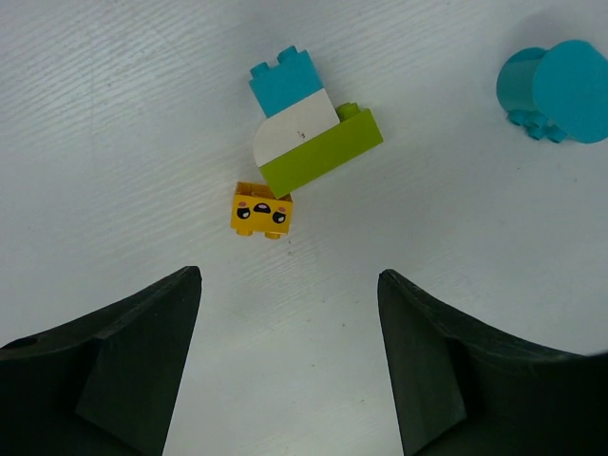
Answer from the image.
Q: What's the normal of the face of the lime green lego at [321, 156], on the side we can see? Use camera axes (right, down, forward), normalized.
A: x=0.12, y=0.32, z=-0.94
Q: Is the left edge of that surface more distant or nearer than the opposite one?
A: Nearer.
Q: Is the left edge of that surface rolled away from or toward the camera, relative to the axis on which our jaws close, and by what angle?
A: 6° toward.
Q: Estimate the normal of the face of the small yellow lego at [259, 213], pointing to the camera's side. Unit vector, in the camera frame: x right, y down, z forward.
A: x=0.10, y=0.33, z=-0.94
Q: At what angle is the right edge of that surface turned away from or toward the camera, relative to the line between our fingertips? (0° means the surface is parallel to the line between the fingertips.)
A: 6° away.
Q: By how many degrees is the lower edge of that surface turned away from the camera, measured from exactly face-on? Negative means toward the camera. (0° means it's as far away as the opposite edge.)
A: 17
